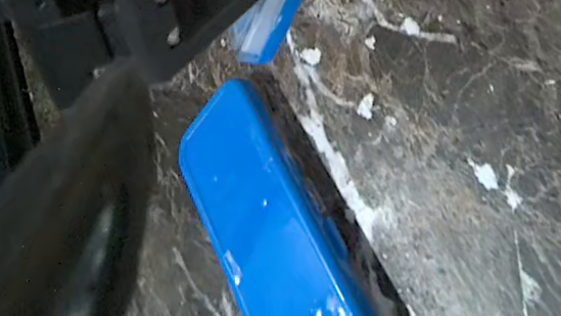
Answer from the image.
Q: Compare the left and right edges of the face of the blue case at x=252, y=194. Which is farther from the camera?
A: left
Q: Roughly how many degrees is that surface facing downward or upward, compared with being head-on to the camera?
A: down by 2°
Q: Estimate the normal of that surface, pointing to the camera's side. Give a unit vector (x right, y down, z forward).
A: [-0.63, 0.01, -0.78]
